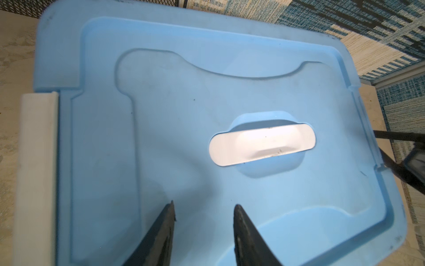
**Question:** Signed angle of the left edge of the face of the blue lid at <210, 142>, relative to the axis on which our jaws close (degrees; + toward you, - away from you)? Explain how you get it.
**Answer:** Normal (right, down, forward): (0.35, -0.19, -0.92)
Line between the fingertips: (1.00, 0.00, 0.07)
Result: 17

